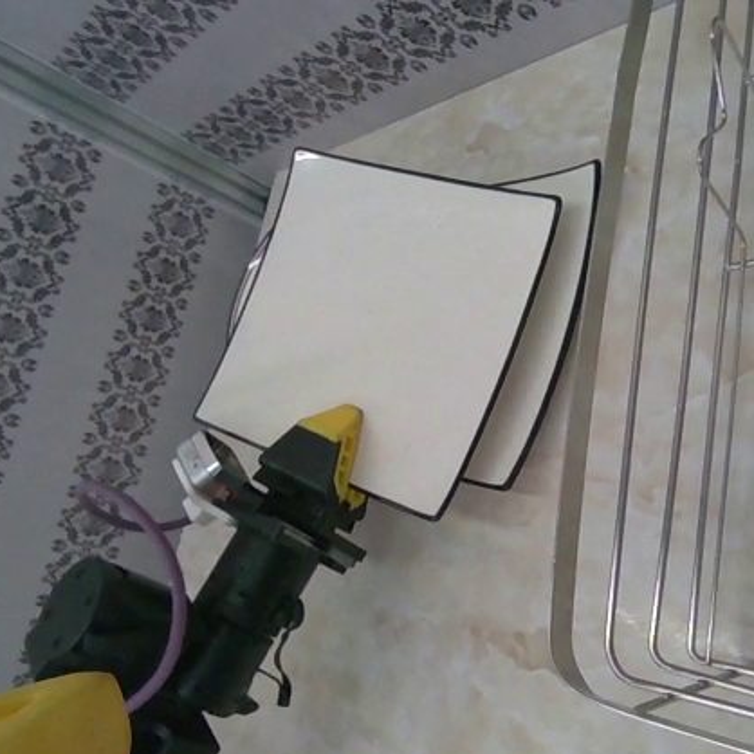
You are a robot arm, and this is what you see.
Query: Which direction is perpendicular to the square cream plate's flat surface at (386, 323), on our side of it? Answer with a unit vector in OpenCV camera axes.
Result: x=-0.51, y=-0.24, z=-0.83
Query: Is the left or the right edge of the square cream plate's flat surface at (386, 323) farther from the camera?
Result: left
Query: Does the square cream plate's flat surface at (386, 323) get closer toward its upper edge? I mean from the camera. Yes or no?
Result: no
